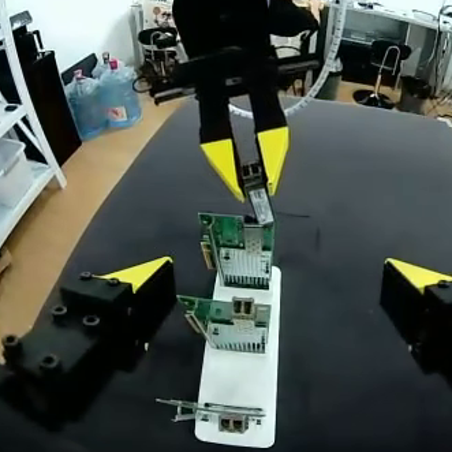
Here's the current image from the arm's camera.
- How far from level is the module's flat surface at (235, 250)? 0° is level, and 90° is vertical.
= 86°
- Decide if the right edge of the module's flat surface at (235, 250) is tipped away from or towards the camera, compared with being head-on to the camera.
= towards the camera
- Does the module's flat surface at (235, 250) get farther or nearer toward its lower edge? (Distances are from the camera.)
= farther
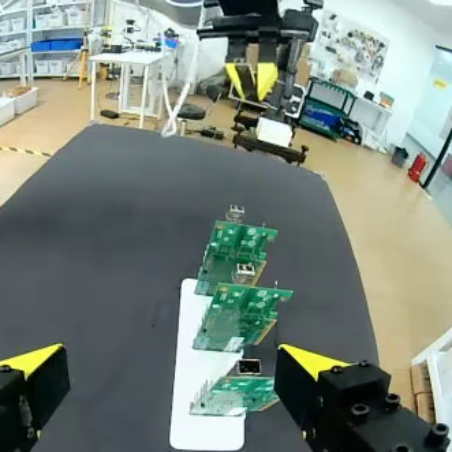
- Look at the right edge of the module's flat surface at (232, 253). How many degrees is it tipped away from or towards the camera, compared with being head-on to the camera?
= 4° away from the camera
